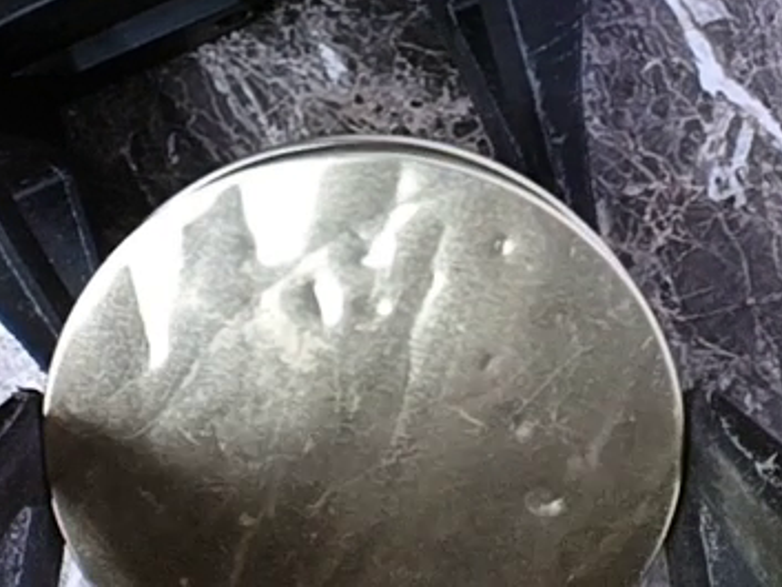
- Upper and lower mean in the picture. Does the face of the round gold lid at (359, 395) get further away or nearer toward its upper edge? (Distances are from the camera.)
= Nearer
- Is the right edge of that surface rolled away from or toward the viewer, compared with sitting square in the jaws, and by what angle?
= 2 degrees toward
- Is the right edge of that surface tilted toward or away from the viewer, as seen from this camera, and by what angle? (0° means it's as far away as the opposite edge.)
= 3 degrees toward
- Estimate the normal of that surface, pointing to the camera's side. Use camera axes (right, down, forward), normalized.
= x=-0.01, y=0.08, z=-1.00
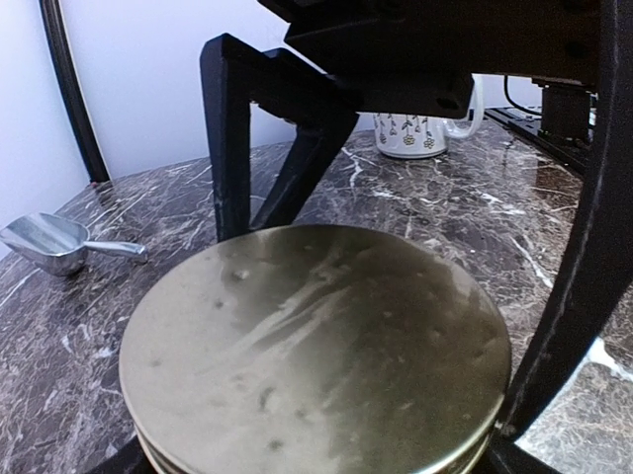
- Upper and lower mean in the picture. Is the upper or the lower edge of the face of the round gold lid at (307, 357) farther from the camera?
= Upper
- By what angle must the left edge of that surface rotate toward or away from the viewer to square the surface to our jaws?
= Turn it 1 degree toward the viewer
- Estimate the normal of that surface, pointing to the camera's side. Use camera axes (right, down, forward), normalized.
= x=-0.03, y=-0.81, z=-0.58
